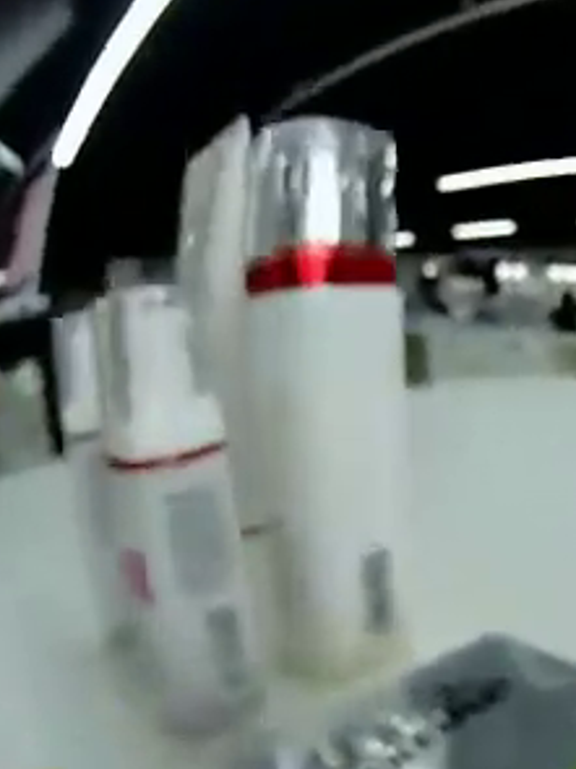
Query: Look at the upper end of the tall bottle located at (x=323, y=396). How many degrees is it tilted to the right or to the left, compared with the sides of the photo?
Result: Left by 1 deg.
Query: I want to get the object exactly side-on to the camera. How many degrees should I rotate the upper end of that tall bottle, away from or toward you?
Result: Turn it away from me by 4 deg.
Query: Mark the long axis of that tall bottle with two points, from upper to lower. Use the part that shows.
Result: (x=326, y=117) and (x=338, y=679)
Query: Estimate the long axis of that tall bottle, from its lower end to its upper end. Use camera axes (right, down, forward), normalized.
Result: x=-0.04, y=-1.00, z=-0.03
